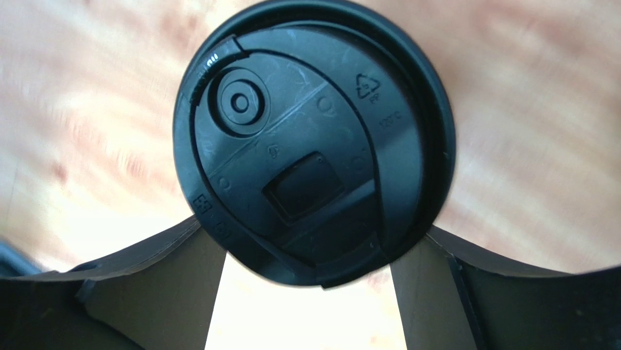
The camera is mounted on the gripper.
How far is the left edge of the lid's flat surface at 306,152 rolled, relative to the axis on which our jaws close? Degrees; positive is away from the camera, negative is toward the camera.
11

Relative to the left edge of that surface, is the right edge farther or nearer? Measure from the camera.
Nearer

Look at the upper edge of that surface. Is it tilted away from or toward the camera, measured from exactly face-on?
Toward the camera

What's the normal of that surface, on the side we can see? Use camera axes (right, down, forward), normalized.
[-0.18, 0.25, -0.95]

